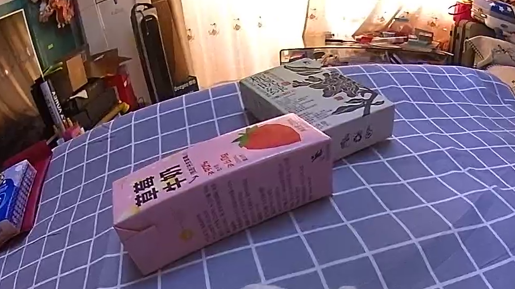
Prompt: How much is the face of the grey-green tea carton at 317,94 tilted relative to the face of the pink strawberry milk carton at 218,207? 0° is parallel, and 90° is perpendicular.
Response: 80 degrees

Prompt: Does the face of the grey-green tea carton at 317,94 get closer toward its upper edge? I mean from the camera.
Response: nope

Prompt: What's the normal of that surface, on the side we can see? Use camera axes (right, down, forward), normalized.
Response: (-0.19, -0.80, -0.58)

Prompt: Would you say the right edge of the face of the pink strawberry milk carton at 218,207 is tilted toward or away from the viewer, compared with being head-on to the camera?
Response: away

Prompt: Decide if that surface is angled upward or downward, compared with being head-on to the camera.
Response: down

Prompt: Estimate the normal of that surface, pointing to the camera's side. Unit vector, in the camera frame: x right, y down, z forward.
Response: (0.36, 0.34, -0.87)

